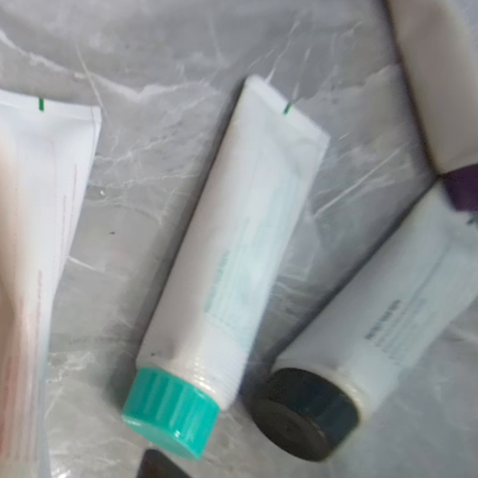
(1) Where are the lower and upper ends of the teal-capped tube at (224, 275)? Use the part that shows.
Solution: (162, 448) and (294, 78)
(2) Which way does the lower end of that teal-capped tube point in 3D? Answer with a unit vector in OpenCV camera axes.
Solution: (-0.23, 0.77, -0.59)
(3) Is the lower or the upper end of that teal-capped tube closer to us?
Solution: the lower end
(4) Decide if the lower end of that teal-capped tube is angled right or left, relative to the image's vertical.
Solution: left
